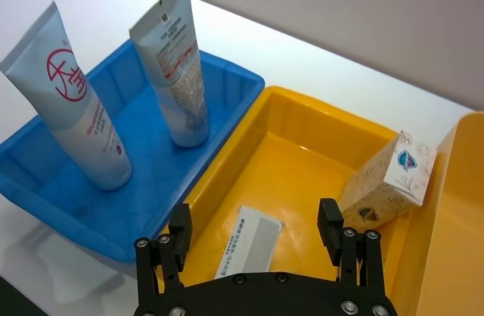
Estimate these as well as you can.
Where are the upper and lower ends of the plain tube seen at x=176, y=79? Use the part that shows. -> x=156, y=0 and x=192, y=147
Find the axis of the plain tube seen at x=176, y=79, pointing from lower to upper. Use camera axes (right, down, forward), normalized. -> (0.03, -0.47, -0.88)
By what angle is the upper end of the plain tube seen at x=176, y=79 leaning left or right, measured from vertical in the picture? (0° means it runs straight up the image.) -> Left by 14°.
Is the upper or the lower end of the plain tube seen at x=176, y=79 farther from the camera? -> Lower.
